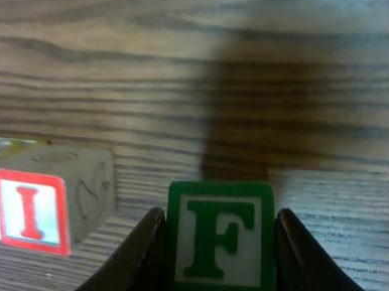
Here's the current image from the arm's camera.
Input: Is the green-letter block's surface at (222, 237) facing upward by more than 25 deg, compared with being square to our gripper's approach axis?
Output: Yes
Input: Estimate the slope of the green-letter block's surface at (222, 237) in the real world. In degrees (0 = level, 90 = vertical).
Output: 32 deg
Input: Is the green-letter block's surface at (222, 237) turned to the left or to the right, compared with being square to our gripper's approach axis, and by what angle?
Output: Left by 4 deg
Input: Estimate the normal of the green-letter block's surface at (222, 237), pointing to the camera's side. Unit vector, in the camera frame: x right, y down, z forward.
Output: (-0.12, -0.24, -0.96)
